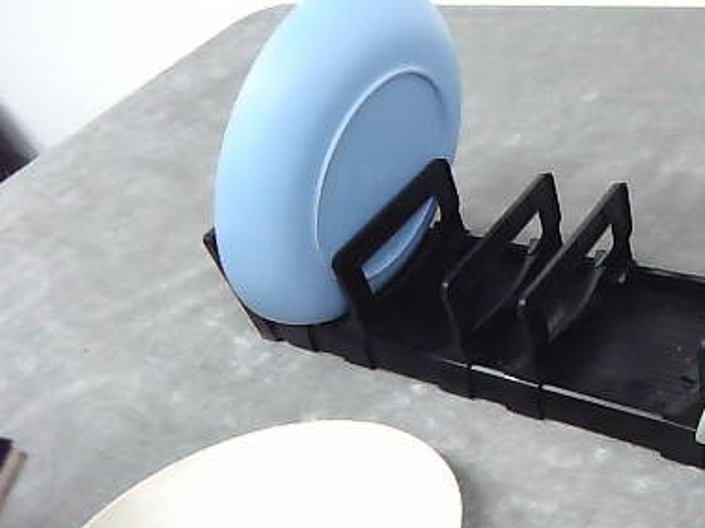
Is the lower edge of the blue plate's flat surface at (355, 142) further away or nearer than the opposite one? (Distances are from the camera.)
further away
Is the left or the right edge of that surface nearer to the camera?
left
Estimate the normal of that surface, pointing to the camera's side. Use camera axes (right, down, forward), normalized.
[0.77, 0.40, -0.50]
